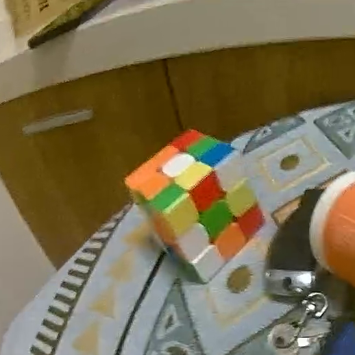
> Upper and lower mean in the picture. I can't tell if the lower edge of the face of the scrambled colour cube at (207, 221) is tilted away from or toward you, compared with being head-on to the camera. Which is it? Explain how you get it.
Normal (right, down, forward): x=0.47, y=0.29, z=-0.83
Result: Away from me
